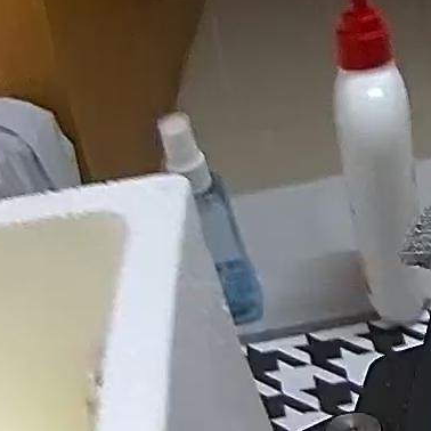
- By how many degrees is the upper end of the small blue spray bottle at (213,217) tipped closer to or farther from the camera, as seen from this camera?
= Closer by 32 deg
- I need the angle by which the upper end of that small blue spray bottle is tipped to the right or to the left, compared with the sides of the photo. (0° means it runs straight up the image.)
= Left by 22 deg
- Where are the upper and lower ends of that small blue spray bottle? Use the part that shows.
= (174,111) and (258,321)
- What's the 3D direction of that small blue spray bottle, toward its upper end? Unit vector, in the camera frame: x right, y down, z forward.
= (-0.32, -0.80, -0.51)
